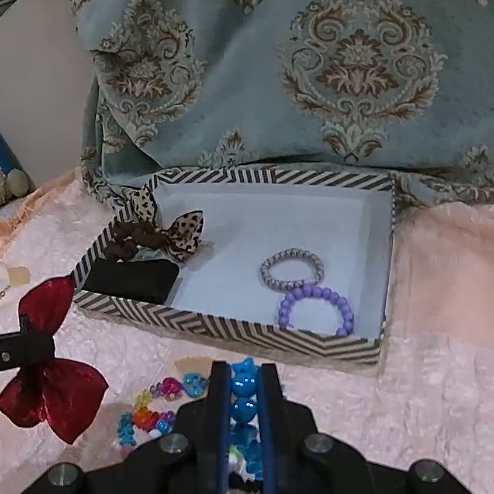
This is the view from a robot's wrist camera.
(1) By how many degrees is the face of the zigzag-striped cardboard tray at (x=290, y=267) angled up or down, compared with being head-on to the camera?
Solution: up by 45 degrees
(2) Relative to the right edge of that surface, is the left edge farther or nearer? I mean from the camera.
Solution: farther
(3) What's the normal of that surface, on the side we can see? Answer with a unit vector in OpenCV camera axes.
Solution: (-0.20, -0.74, -0.65)
